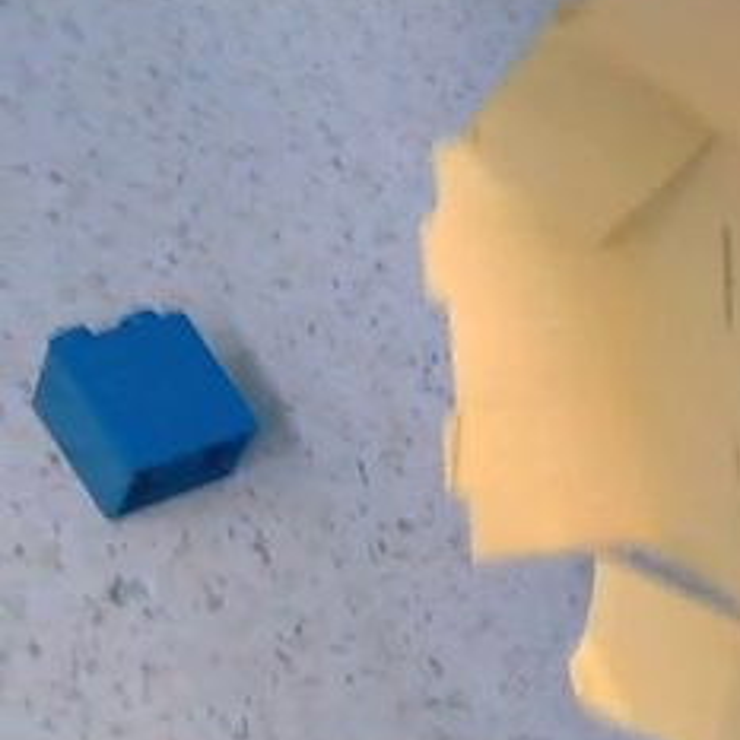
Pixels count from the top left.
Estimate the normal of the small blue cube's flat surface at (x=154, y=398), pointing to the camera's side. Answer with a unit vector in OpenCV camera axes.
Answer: x=0.23, y=-0.44, z=-0.87
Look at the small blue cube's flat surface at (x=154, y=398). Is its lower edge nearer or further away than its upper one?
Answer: Nearer.
